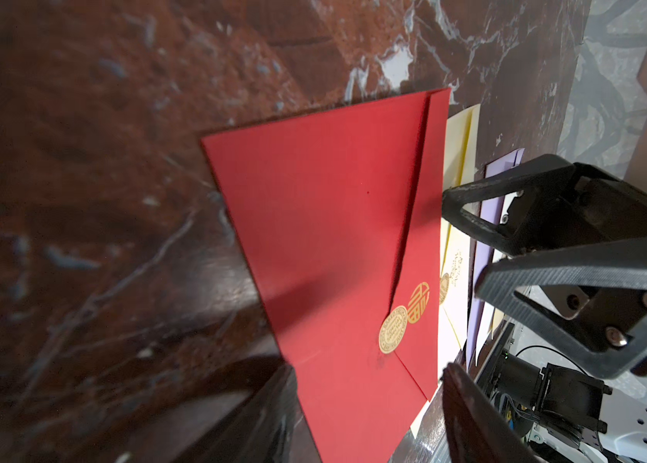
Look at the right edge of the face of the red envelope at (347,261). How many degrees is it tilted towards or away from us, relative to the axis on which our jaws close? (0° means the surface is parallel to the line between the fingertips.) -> away from us by 47°
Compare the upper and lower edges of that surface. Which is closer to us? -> the upper edge
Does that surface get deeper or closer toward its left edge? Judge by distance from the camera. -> closer
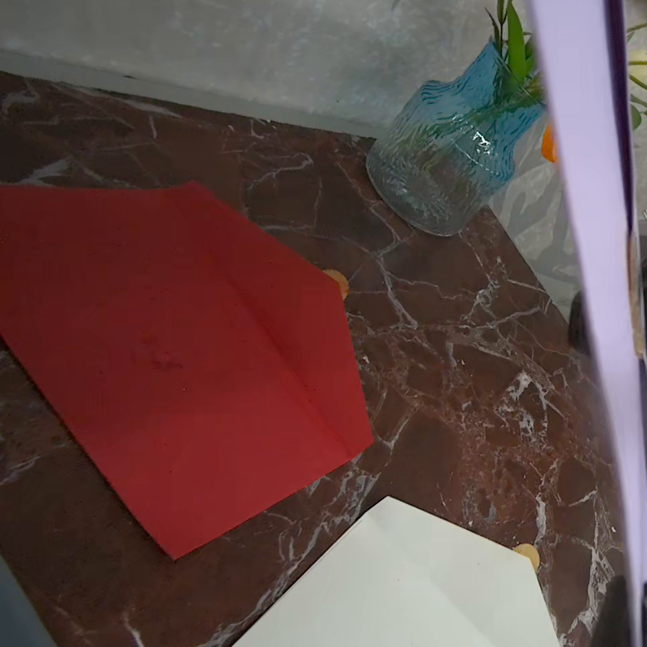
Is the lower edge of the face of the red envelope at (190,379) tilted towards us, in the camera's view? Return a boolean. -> true
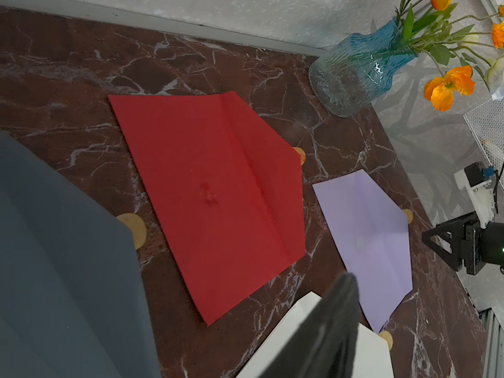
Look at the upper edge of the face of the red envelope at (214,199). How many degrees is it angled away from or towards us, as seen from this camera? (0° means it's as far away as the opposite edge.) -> away from us by 25°
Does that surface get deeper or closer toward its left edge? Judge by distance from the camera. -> closer
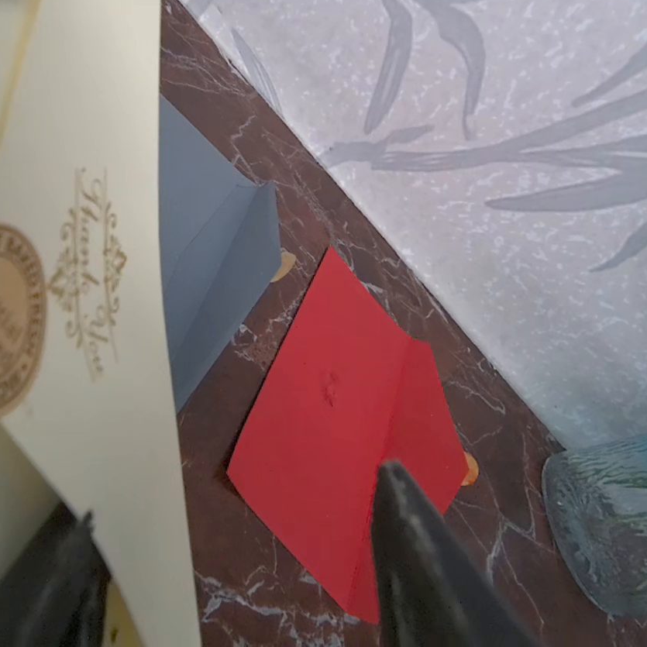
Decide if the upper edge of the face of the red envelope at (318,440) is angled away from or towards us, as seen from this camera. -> away from us
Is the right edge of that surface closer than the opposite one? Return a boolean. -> false
